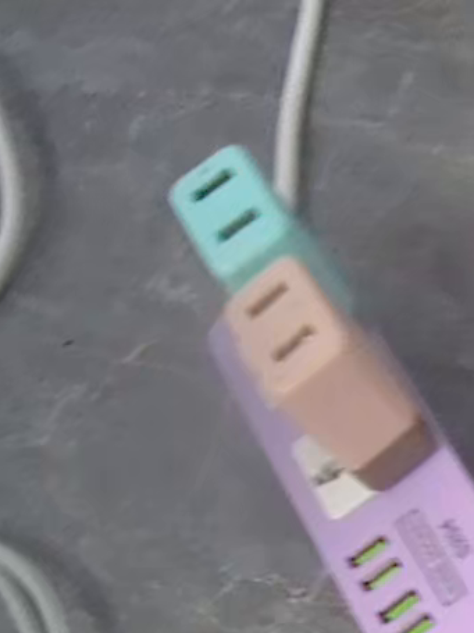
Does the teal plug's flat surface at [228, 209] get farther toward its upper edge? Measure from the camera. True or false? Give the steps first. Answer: Normal (right, down, forward): [-0.56, -0.58, -0.60]
Result: True
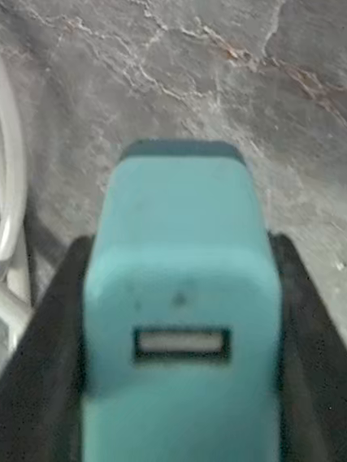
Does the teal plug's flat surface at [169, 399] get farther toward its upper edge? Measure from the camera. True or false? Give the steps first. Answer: Normal (right, down, forward): [0.02, 0.49, -0.87]
Result: False
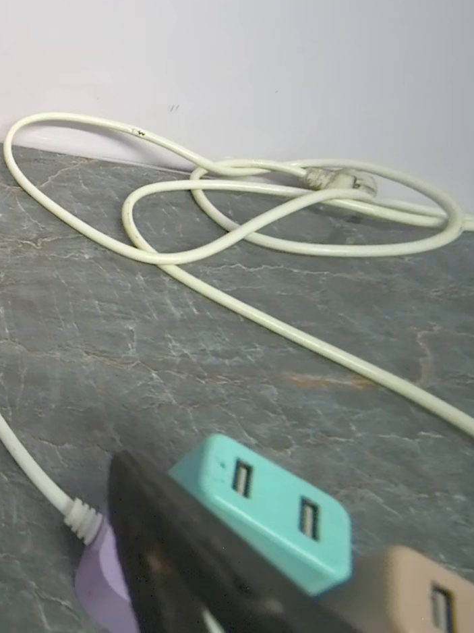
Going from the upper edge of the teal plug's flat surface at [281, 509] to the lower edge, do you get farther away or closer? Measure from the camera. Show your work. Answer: Normal (right, down, forward): [0.47, -0.62, -0.63]
Result: Closer
